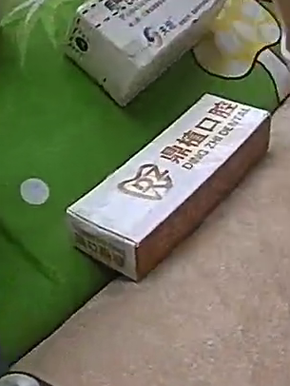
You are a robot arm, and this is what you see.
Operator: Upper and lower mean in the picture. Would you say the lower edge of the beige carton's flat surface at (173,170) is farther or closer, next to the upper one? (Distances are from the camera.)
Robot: Closer
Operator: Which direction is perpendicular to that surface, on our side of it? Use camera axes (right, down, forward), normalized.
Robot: (-0.06, -0.79, -0.61)
